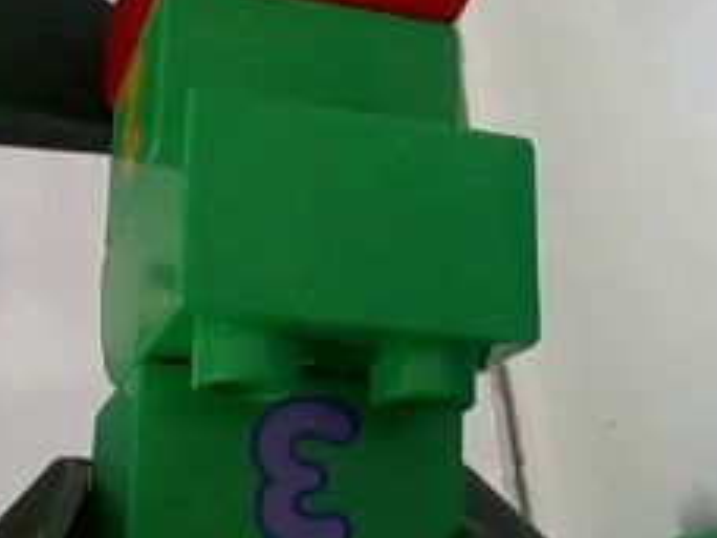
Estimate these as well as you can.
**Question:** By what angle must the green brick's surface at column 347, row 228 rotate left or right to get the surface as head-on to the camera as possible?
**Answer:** Turn it 13° left

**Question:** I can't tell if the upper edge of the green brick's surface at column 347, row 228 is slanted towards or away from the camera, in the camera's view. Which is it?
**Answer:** Away

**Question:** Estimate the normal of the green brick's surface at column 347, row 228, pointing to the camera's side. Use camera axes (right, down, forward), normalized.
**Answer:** x=0.22, y=-0.21, z=-0.95

